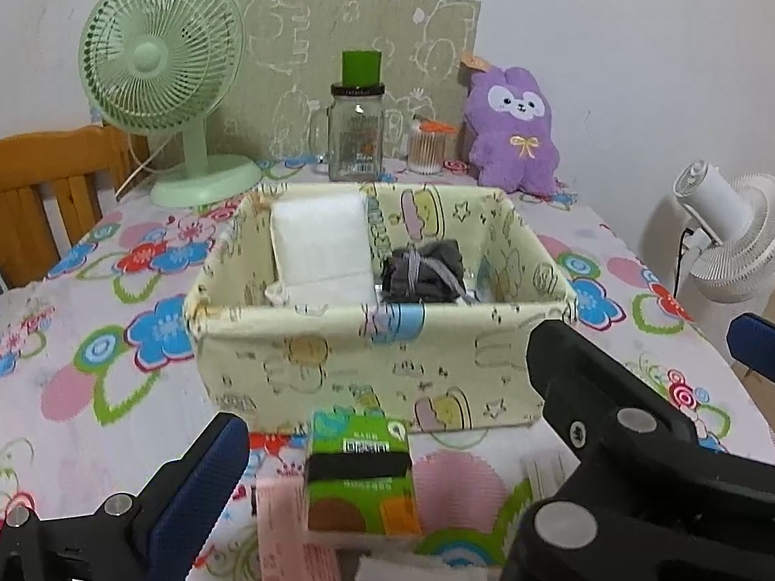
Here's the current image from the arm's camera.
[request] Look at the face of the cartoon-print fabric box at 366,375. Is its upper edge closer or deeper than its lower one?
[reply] closer
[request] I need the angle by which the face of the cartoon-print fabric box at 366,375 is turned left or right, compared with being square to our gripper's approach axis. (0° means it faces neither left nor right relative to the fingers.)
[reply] right by 9°
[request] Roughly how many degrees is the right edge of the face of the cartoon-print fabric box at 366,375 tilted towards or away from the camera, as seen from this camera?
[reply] away by 4°
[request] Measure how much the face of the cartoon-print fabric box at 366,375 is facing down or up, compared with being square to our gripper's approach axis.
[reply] down by 23°
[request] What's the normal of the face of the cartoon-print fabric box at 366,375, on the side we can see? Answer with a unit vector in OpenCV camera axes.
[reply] (0.08, 0.60, -0.79)
